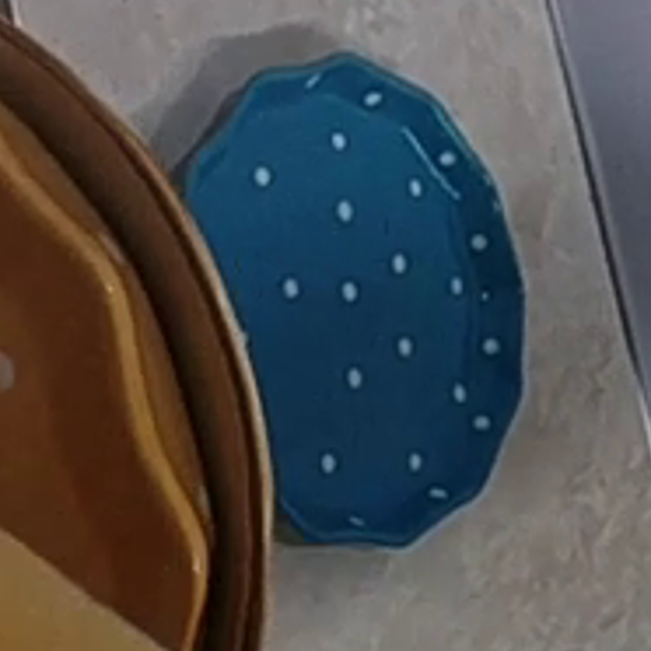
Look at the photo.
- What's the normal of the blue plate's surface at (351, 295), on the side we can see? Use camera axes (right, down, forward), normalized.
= x=0.68, y=-0.11, z=-0.72
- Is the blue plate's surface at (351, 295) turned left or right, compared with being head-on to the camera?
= Right.
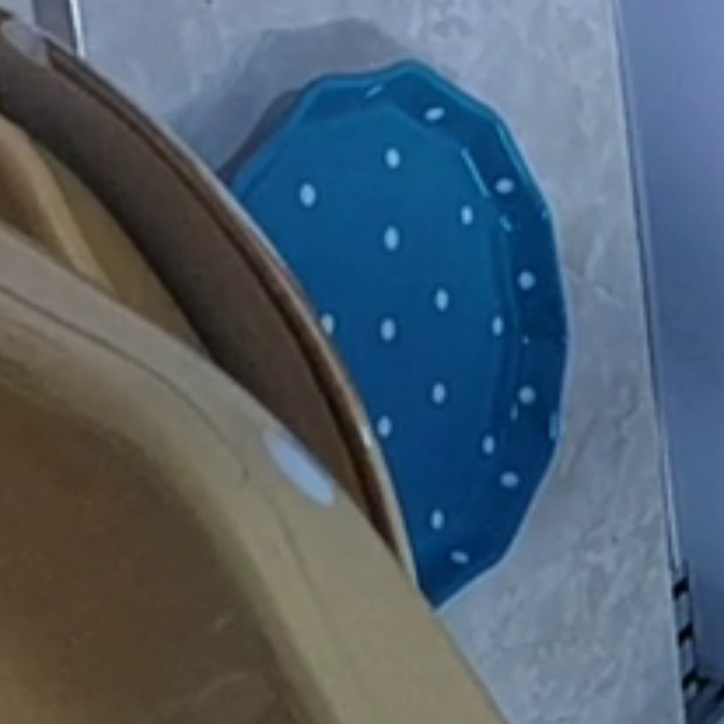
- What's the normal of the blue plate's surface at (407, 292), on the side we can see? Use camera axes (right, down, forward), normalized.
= x=0.75, y=0.02, z=-0.67
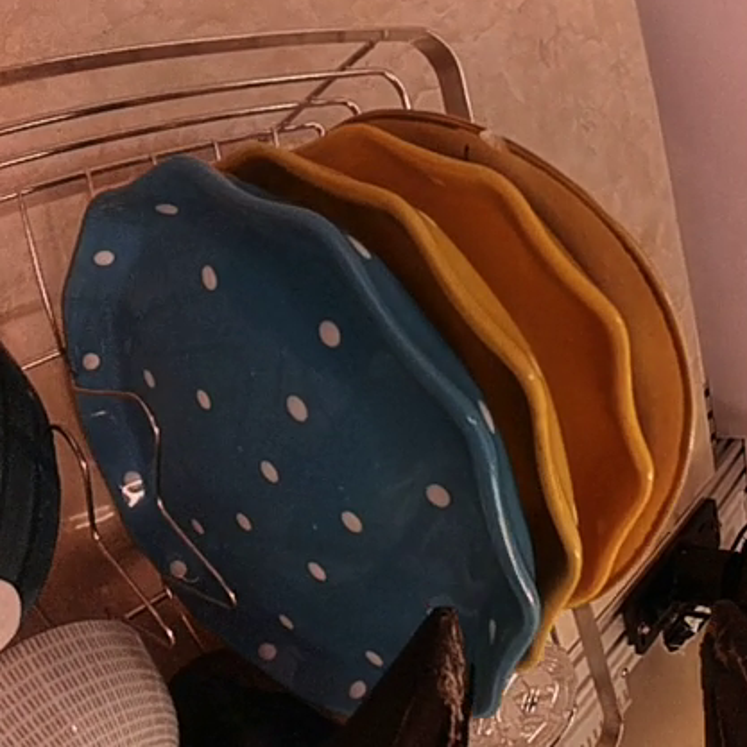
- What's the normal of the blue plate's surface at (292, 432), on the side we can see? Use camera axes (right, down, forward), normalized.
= x=-0.60, y=0.38, z=-0.70
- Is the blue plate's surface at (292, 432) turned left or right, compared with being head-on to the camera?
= Left.
